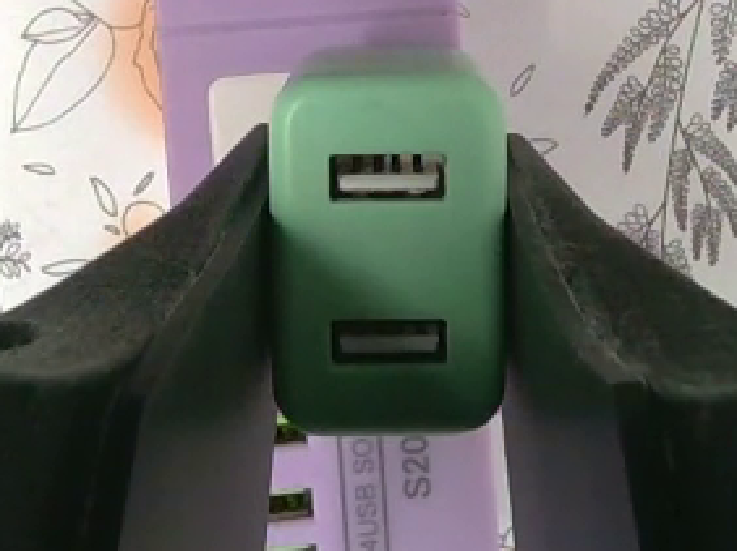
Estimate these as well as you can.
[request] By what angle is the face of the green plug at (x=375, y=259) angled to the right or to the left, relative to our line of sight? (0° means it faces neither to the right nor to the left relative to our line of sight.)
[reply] 3° to the left.
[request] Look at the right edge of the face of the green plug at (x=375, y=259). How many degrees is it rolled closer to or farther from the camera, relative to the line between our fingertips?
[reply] 1° closer to the camera.
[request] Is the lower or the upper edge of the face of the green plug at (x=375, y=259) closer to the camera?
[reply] The upper edge.
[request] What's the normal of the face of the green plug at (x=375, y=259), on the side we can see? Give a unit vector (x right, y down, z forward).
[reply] x=-0.05, y=0.25, z=-0.97
